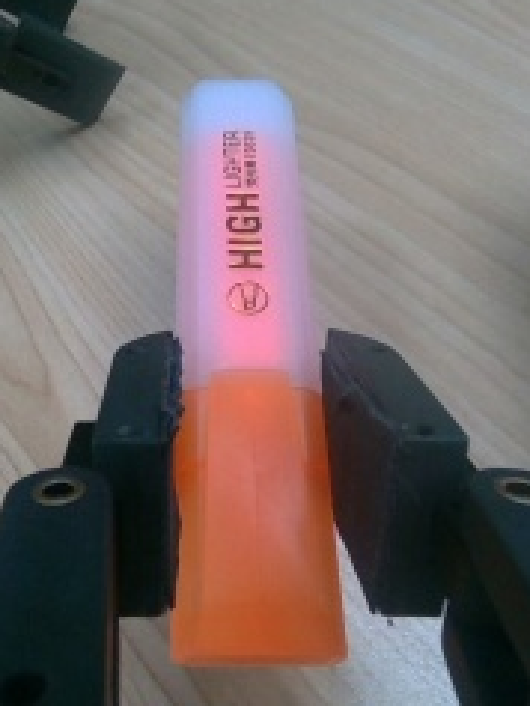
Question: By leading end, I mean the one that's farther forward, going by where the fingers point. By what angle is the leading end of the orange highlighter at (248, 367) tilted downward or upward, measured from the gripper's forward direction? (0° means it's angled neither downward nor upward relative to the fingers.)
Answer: Up by 48 degrees.

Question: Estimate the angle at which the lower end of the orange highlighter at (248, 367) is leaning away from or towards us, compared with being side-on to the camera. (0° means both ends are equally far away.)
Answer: Towards by 27 degrees.

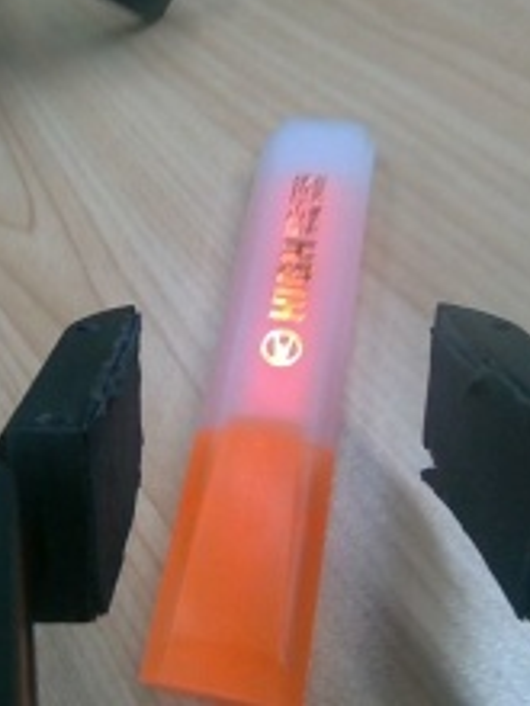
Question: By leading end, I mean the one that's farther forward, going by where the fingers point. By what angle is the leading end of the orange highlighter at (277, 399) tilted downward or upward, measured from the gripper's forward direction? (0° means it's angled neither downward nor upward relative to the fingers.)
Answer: Up by 39 degrees.

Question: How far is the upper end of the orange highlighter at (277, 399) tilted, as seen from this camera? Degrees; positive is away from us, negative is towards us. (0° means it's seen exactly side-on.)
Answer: 32

